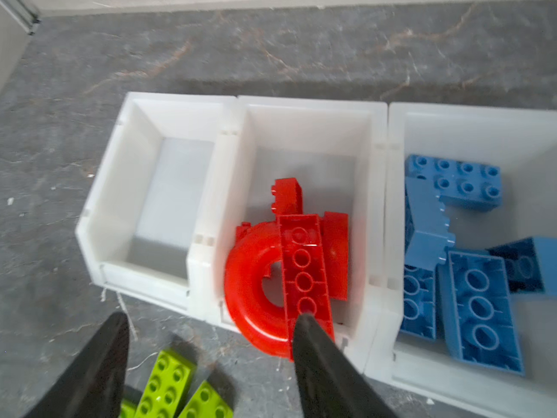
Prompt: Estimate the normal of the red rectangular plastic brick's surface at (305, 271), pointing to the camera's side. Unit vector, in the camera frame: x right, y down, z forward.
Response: [-0.11, -0.23, -0.97]

